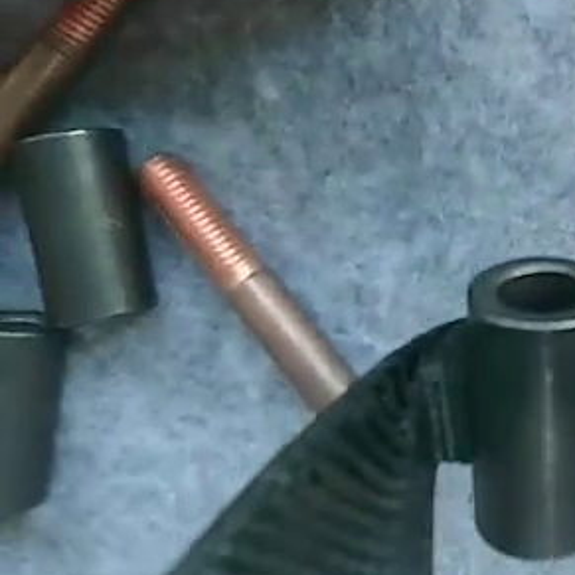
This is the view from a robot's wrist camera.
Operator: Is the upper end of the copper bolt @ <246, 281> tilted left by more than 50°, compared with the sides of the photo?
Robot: no
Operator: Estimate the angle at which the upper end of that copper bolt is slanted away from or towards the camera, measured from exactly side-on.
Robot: away by 12°
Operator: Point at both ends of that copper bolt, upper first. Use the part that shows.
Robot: <148, 159> and <339, 396>
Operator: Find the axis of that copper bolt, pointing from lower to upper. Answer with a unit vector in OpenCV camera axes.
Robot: [-0.60, -0.78, 0.18]
